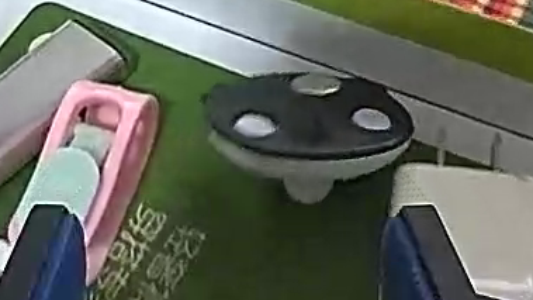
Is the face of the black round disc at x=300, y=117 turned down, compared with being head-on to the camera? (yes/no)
no
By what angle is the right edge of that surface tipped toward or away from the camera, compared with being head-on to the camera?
5° toward
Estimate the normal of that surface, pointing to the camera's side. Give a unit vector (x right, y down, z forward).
[-0.07, -0.78, -0.62]
